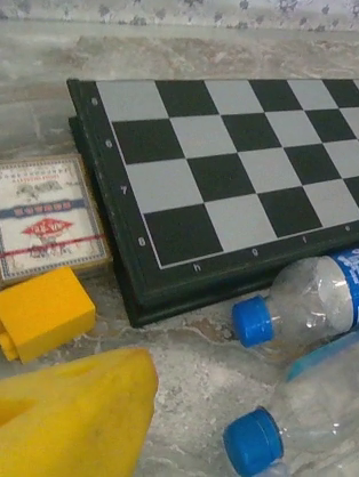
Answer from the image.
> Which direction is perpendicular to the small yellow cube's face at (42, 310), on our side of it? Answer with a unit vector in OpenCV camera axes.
[0.13, -0.46, -0.88]
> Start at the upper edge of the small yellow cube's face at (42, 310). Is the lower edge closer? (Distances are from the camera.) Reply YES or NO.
YES
